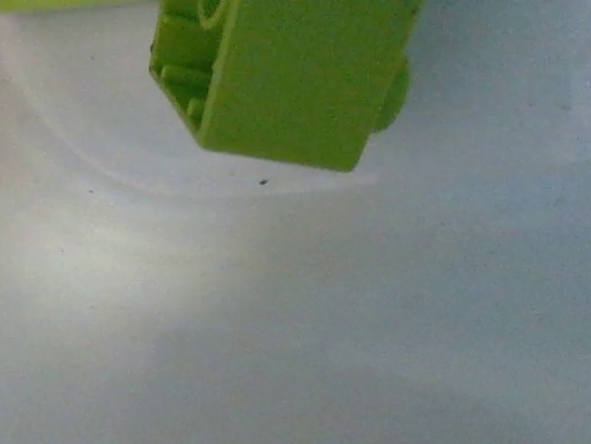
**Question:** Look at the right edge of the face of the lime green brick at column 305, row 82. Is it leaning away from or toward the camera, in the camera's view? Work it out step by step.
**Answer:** Normal (right, down, forward): x=0.30, y=0.42, z=-0.85
Result: Away

